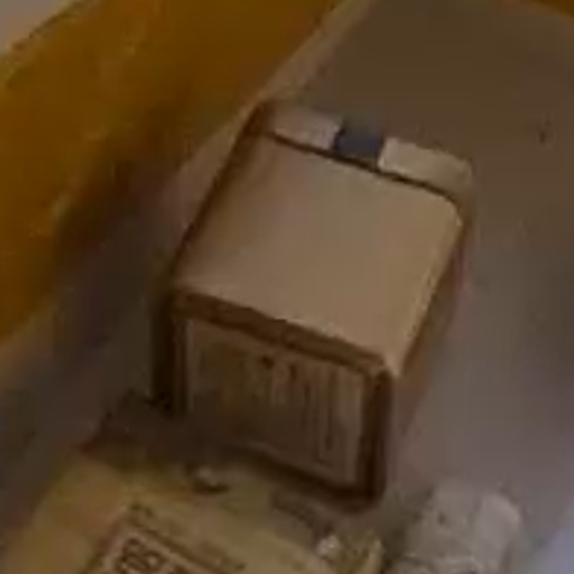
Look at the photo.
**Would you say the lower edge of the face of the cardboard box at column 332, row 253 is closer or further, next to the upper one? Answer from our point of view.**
closer

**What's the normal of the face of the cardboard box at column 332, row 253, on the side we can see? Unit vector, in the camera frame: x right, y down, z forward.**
x=0.08, y=-0.60, z=-0.79

